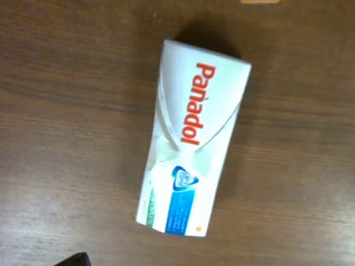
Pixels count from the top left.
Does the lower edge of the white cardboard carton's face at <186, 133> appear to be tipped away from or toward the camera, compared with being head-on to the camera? Away.
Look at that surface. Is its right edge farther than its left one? No.
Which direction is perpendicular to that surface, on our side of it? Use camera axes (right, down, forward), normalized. (-0.18, 0.21, -0.96)
